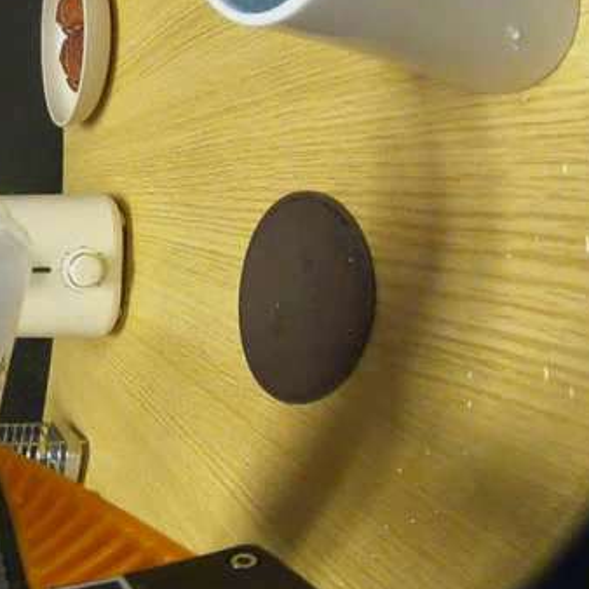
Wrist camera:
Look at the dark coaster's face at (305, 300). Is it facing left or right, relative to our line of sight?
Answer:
left
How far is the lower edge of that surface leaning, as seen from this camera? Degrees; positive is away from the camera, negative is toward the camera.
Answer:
1
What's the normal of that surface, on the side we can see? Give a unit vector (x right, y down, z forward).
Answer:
(-0.79, 0.00, -0.61)
